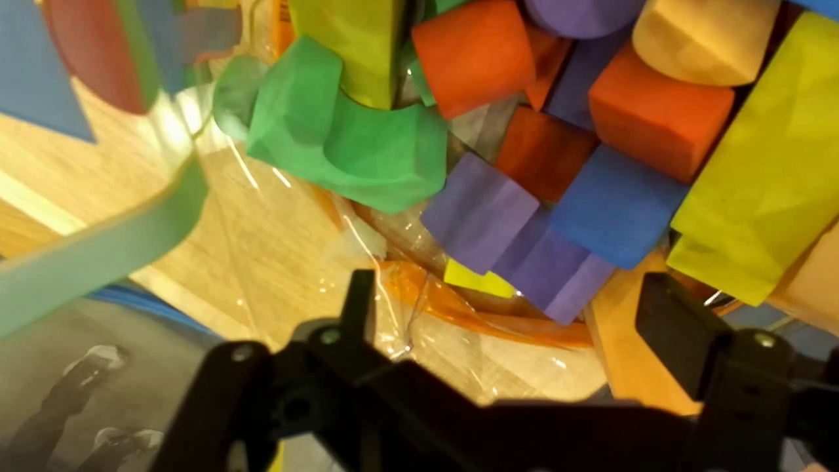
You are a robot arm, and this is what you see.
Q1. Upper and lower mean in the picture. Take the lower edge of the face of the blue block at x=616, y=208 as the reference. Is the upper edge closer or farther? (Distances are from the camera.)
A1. farther

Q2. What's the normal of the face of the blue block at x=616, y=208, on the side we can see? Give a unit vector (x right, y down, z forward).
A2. [-0.36, -0.15, -0.92]

